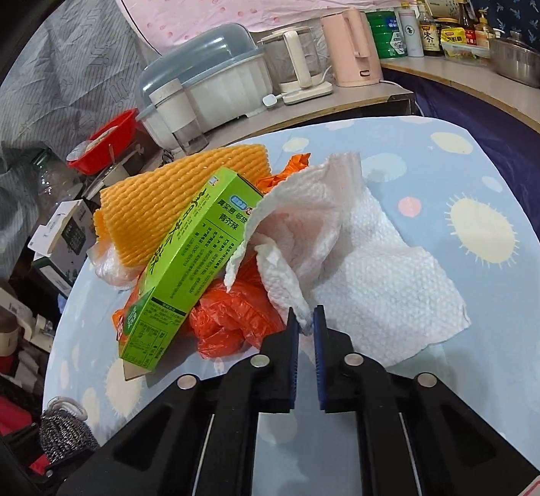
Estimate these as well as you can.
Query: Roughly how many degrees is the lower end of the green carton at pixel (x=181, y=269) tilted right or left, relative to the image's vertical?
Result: left by 30 degrees
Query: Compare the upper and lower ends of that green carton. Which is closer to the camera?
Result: upper
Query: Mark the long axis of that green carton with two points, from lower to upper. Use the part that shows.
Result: (x=134, y=366) and (x=242, y=178)
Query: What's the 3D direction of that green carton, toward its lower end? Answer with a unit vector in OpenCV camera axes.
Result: [-0.58, 0.81, 0.08]
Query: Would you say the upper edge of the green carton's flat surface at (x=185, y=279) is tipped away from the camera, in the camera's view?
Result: no
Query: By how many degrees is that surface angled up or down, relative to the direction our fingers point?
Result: down by 14 degrees
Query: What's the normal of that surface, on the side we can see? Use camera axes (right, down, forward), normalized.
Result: [0.36, 0.39, -0.85]
